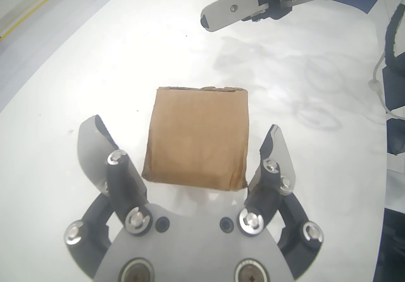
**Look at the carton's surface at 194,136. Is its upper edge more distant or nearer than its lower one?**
more distant

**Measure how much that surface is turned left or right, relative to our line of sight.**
left by 6 degrees

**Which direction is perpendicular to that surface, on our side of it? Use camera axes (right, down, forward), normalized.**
(-0.06, -0.22, -0.97)

